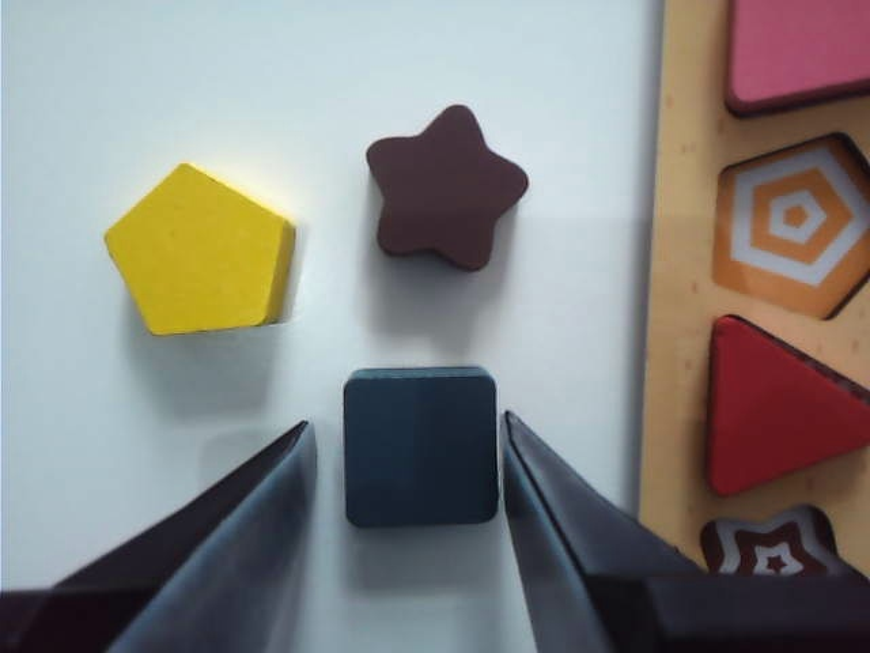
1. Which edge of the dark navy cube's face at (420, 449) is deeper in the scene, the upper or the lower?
the lower edge
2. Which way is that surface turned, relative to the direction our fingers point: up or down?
up
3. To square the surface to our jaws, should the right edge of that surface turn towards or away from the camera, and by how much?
turn it 1 degree away from the camera
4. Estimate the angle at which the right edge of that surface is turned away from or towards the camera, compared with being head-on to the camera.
1 degree towards the camera
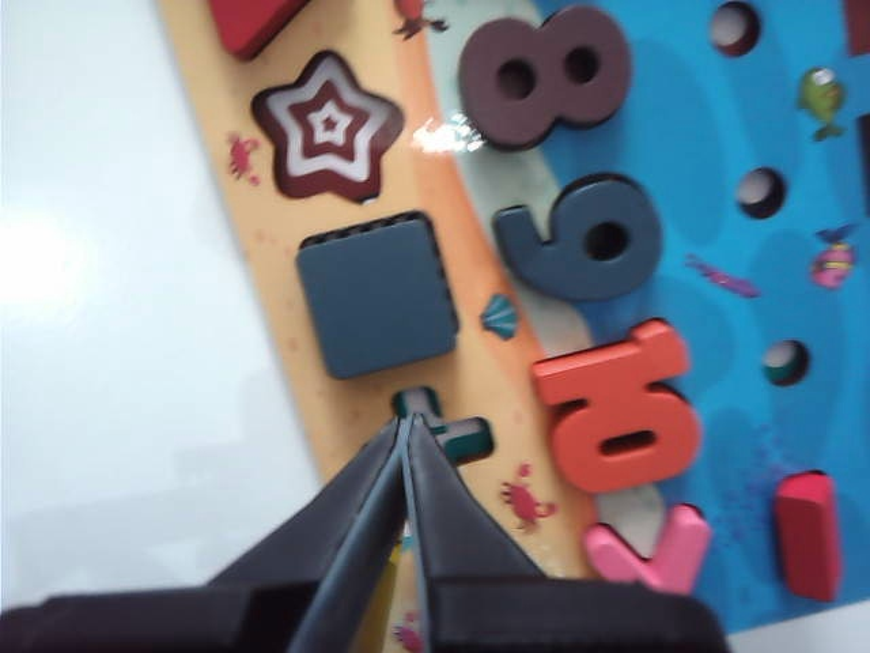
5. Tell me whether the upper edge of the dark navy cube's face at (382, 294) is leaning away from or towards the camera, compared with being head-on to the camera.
towards the camera
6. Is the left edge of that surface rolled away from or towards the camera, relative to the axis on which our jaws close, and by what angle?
1 degree towards the camera
